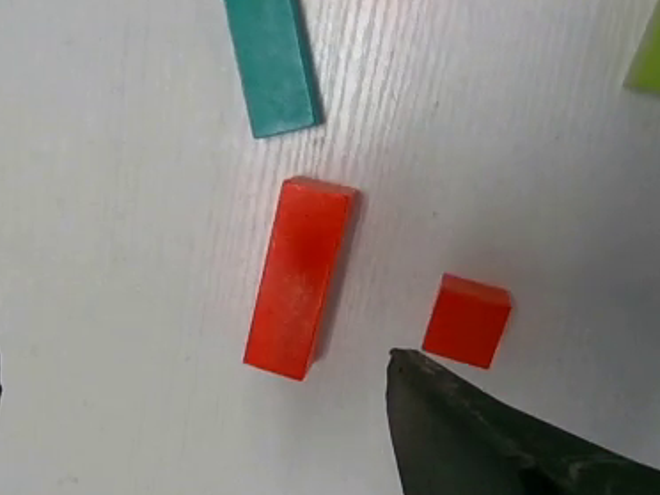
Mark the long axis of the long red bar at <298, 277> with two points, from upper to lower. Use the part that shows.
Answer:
<321, 180> and <274, 374>
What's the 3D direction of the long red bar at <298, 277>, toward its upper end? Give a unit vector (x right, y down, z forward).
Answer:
[0.24, -0.95, -0.19]
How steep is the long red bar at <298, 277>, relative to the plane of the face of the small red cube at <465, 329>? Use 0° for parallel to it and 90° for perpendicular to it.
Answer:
0°
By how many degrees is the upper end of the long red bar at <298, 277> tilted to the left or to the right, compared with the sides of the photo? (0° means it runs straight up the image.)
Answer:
right by 14°
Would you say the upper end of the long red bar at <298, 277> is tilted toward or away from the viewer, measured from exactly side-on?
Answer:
toward
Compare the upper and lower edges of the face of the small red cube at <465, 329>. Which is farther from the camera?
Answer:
lower
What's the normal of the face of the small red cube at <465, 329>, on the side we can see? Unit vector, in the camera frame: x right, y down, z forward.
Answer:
[-0.19, 0.15, -0.97]
